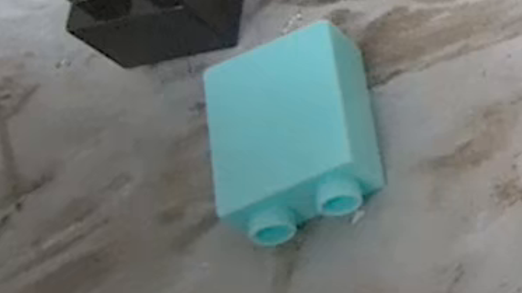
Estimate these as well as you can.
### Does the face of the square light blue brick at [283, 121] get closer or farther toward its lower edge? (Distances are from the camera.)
closer

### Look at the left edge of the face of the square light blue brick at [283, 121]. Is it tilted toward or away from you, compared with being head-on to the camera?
away from me

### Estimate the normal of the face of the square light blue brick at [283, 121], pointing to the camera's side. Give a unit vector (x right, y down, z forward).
(-0.56, -0.40, -0.72)

